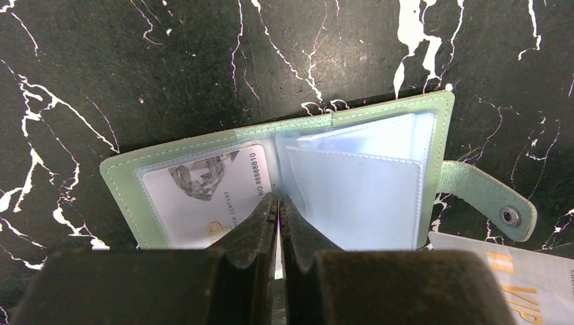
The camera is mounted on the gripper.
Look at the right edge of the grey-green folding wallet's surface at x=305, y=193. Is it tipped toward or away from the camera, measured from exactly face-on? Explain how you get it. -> Normal (right, down, forward): [0.15, 0.45, -0.88]
Result: Away
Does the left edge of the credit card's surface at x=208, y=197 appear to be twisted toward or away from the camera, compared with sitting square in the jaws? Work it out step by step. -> Normal (right, down, forward): [0.18, 0.43, -0.88]
Line between the fingertips: [1.00, 0.00, 0.02]
Result: Toward
